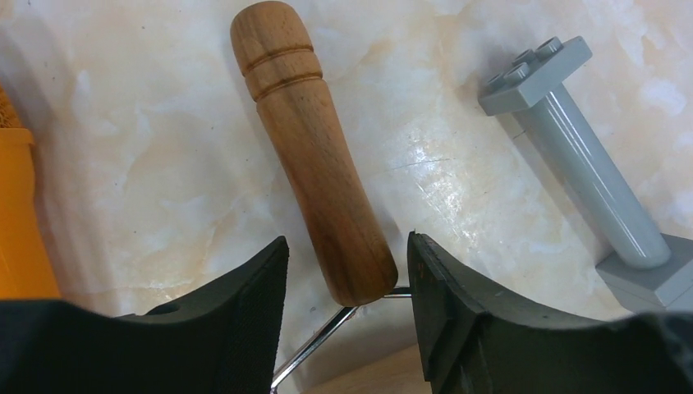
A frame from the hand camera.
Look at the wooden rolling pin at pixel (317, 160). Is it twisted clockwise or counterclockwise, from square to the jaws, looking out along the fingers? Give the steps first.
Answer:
Ends: upper (257, 3); lower (370, 301)
Axis, lower to upper (right, down, forward): [-0.35, -0.93, -0.09]
Fingers: [0.01, -0.76, 0.65]
Result: Counterclockwise
